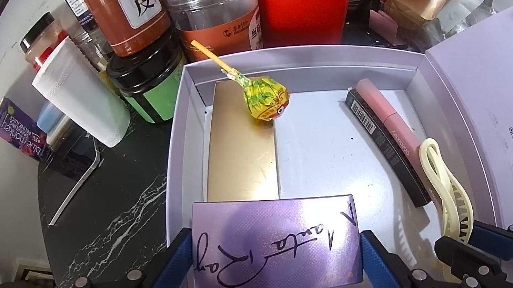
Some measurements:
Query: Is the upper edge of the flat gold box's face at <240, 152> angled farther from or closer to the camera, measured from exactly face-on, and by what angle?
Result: Farther from the camera by 25 degrees
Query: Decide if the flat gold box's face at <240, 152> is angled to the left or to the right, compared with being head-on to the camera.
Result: To the left
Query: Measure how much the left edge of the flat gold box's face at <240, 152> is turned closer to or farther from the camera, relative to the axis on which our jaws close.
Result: Farther from the camera by 4 degrees
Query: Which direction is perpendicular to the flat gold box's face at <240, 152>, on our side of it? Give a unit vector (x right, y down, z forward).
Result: [-0.13, -0.46, -0.88]
